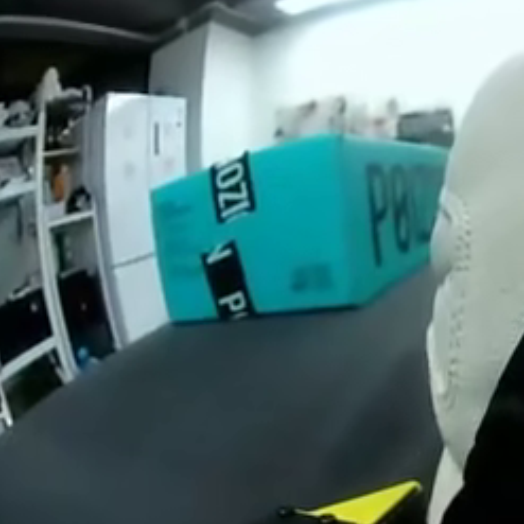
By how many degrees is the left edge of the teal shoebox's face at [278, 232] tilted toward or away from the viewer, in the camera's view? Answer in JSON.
{"direction": "away", "degrees": 35}
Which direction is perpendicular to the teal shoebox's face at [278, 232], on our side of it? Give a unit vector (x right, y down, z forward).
x=-0.59, y=0.21, z=-0.78
